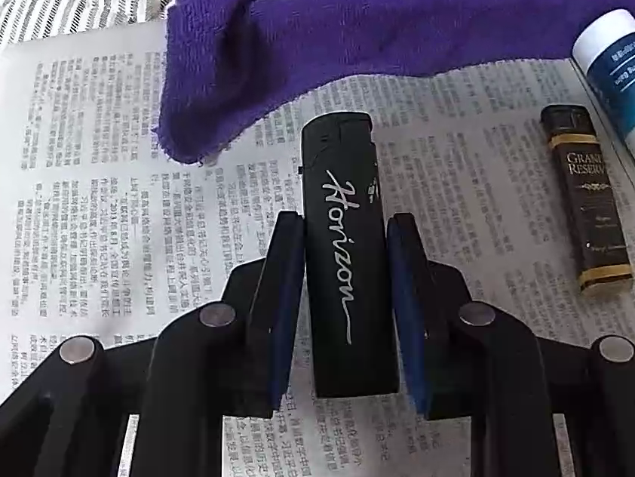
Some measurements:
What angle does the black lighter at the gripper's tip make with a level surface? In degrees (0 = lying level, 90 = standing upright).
2 degrees.
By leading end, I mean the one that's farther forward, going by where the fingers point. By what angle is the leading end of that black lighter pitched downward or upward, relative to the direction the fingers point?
Upward by 43 degrees.
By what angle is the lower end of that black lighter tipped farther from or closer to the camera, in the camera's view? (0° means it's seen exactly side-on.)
Closer to the camera by 15 degrees.
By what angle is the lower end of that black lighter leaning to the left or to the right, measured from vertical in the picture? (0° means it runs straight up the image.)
To the right by 6 degrees.
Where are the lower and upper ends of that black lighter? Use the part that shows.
<361, 397> and <333, 112>
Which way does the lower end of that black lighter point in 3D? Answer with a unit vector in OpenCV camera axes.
[0.07, 0.96, -0.28]
